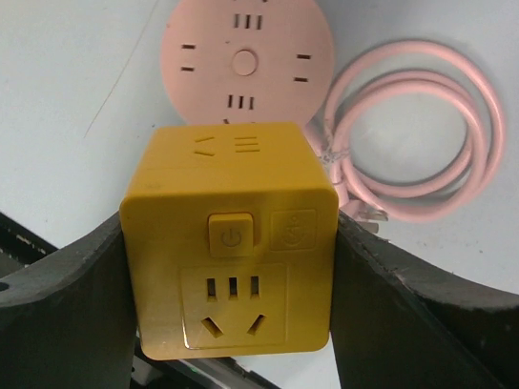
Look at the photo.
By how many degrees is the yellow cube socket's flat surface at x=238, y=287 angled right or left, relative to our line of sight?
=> Right by 4 degrees.
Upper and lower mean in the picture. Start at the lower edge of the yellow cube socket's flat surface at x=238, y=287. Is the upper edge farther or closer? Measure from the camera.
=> Closer.
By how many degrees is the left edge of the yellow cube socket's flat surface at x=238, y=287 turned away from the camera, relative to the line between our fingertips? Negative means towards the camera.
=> -3
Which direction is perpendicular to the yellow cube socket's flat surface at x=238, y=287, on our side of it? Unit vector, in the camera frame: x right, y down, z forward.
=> x=0.10, y=0.34, z=-0.94
